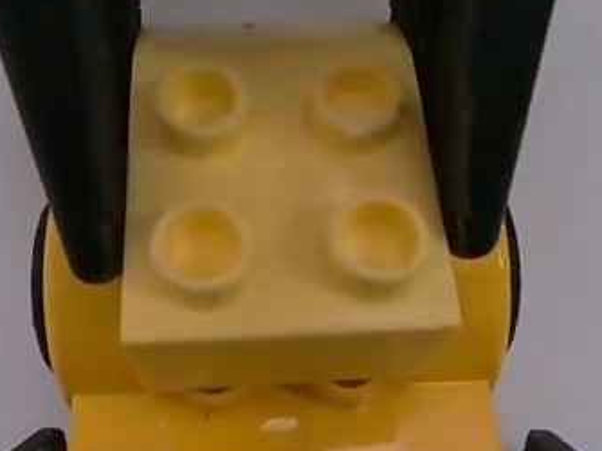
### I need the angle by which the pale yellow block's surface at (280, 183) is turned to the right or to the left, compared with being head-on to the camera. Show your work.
Normal (right, down, forward): x=0.03, y=-0.40, z=-0.92
Result: 0°

